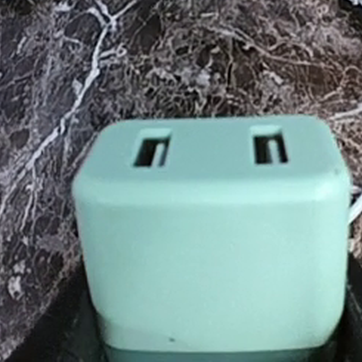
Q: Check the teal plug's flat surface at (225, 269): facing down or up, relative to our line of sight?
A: down
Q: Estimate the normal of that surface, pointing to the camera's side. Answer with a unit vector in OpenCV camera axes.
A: [-0.08, 0.48, -0.87]
